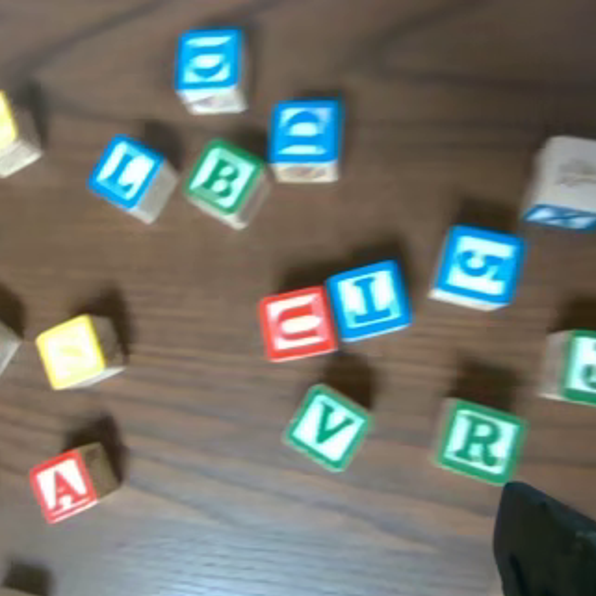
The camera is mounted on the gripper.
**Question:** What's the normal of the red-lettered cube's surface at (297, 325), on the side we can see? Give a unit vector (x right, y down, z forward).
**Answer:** (-0.09, -0.09, -0.99)

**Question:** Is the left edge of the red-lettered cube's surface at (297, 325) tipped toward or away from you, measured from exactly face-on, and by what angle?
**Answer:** away by 5 degrees

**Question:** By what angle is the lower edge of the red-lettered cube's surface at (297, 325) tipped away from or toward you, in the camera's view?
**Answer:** toward by 3 degrees

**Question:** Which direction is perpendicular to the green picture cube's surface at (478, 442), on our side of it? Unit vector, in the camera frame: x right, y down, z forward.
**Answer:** (-0.13, -0.11, -0.98)

